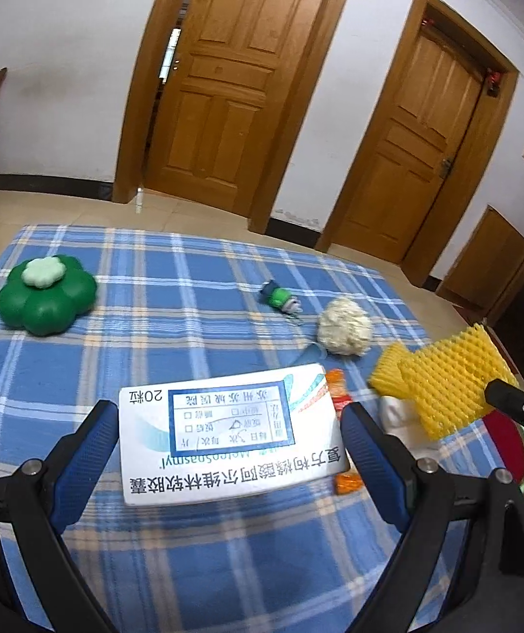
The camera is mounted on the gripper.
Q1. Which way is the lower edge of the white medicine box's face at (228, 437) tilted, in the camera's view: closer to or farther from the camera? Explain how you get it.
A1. Normal (right, down, forward): (0.13, -0.58, -0.81)
Result: closer

